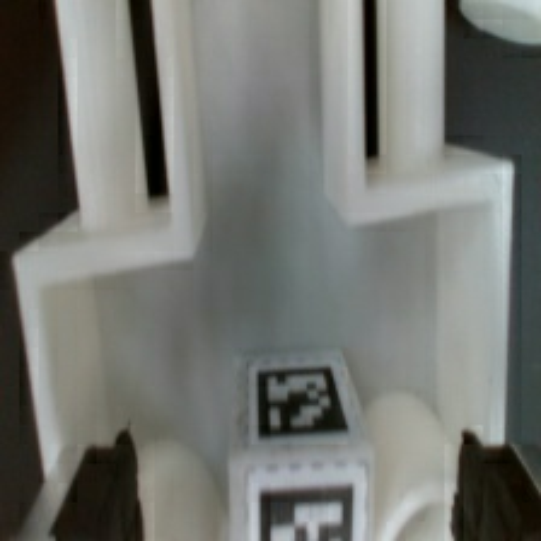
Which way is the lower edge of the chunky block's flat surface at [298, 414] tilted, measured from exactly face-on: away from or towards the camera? towards the camera
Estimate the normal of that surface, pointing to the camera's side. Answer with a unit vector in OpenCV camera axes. x=-0.01, y=-0.95, z=-0.30
